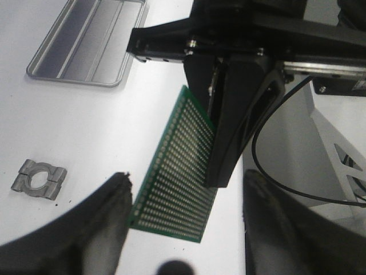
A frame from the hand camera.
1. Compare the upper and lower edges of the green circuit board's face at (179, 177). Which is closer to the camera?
Upper.
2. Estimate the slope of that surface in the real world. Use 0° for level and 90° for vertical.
72 deg.
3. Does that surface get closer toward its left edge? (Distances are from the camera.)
Yes.
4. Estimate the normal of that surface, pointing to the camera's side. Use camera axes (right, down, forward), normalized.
[0.82, 0.27, -0.50]
